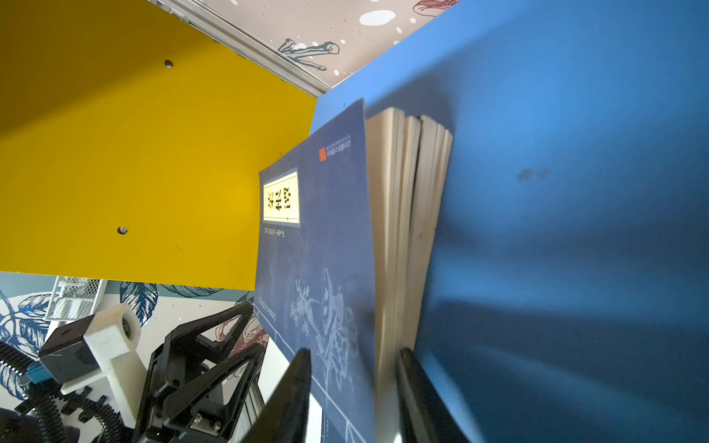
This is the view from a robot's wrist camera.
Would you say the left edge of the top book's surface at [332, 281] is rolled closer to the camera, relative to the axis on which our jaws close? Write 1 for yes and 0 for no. 0
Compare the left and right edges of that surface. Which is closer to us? right
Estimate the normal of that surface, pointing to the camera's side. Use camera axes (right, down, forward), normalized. (-0.84, -0.01, -0.55)
